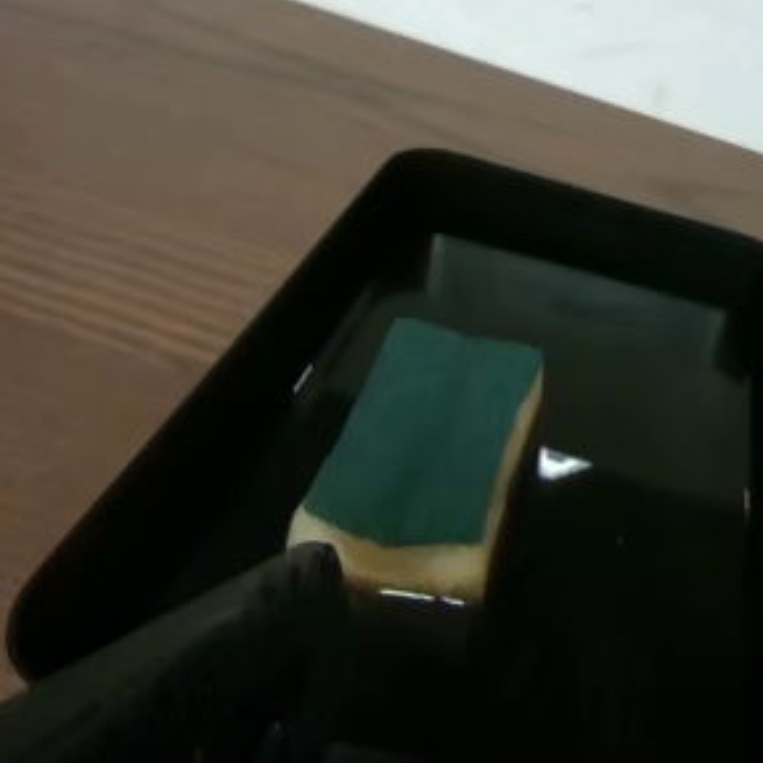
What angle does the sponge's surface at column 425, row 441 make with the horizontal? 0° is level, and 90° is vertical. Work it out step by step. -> Normal (right, down, forward): x=0.06, y=-0.73, z=-0.68
Up: x=0.06, y=-0.74, z=-0.67
Result: 1 deg
